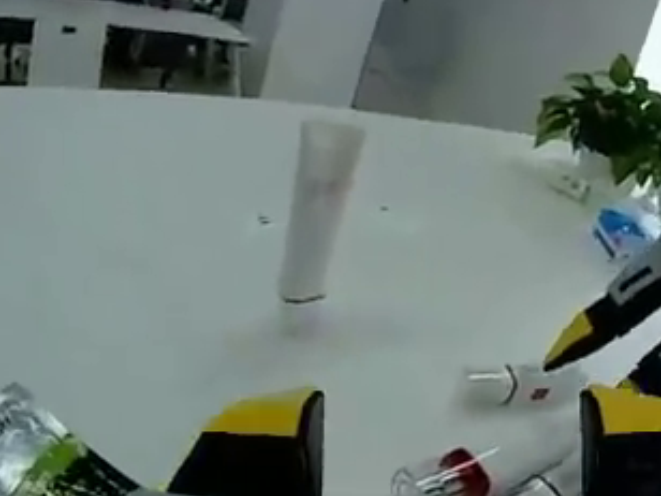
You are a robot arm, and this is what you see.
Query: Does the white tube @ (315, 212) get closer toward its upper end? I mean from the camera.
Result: yep
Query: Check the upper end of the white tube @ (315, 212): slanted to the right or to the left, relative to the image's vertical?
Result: right
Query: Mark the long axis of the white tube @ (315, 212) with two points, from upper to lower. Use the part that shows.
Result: (336, 121) and (297, 304)
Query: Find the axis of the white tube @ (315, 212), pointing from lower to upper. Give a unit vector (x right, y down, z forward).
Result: x=0.21, y=-0.90, z=-0.38
